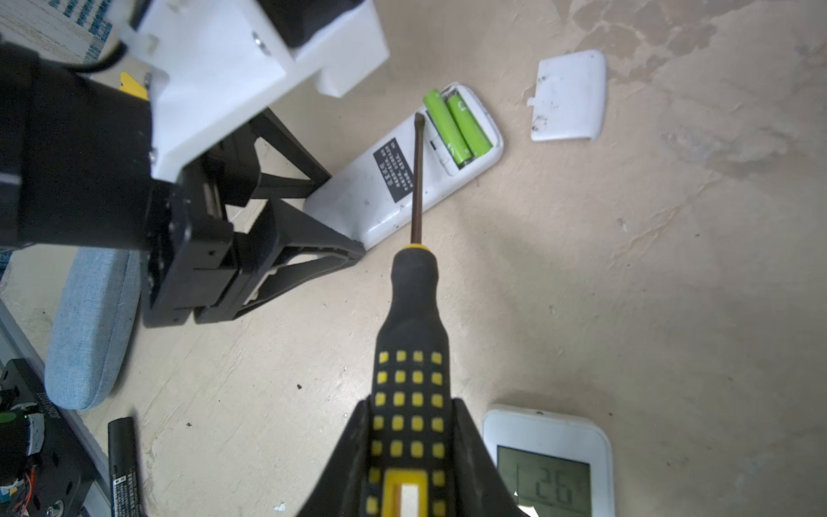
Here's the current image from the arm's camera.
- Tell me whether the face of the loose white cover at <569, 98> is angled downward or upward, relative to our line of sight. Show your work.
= Normal (right, down, forward): [-0.37, -0.17, -0.91]
Result: upward
